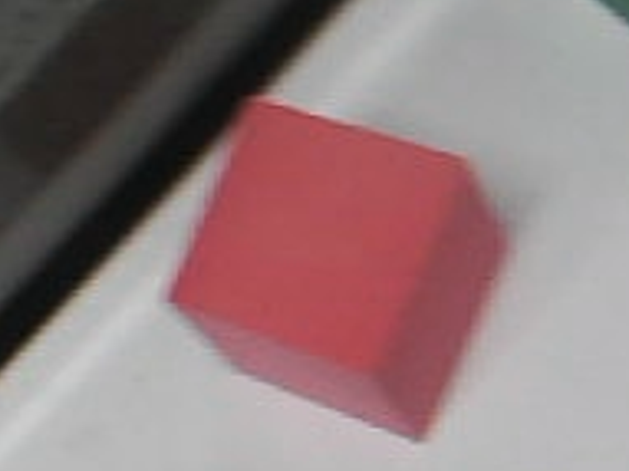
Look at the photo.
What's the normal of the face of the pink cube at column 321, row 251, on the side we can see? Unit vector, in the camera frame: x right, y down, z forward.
(-0.29, -0.35, -0.89)

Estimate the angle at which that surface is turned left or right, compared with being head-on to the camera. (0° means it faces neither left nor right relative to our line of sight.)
17 deg left.

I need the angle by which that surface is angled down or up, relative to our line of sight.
21 deg up.

